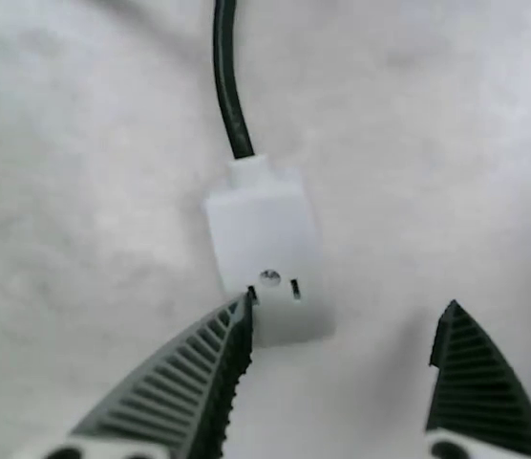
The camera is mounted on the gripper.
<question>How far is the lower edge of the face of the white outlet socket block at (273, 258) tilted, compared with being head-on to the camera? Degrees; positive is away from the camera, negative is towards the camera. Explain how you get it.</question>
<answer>Normal (right, down, forward): (-0.02, 0.43, -0.90)
Result: 29</answer>
